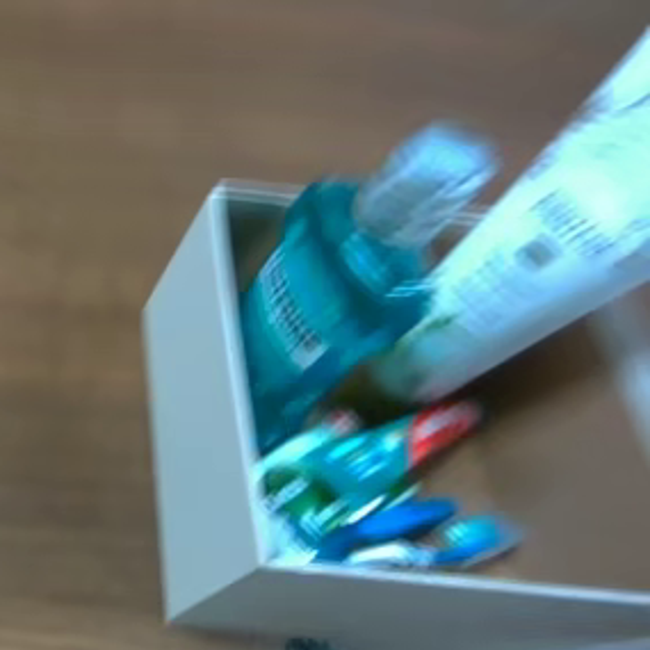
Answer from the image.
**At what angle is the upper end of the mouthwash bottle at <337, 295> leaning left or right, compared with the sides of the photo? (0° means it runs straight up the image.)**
34° right

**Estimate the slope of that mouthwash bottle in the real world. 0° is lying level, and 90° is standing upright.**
80°

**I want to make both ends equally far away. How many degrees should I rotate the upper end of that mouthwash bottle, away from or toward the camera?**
Turn it 36° away from the camera

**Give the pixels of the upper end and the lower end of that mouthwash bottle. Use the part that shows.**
<452, 126> and <240, 438>

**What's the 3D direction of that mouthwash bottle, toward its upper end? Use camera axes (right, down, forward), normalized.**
x=0.41, y=-0.69, z=-0.60

